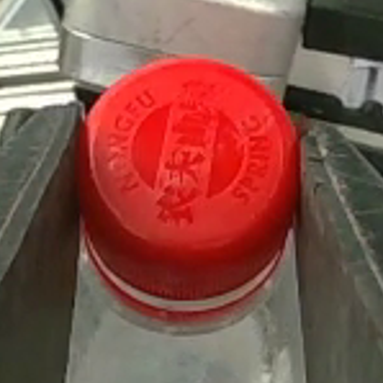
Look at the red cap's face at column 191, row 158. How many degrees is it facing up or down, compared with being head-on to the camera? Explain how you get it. Normal (right, down, forward): [0.03, -0.30, -0.95]
Result: 19° up
